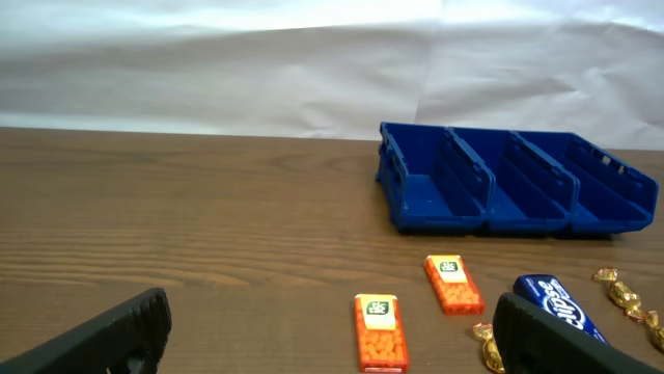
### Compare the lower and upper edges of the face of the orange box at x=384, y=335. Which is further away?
The upper edge.

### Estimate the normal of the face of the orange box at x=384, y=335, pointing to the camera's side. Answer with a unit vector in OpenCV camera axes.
[0.04, -0.84, -0.54]

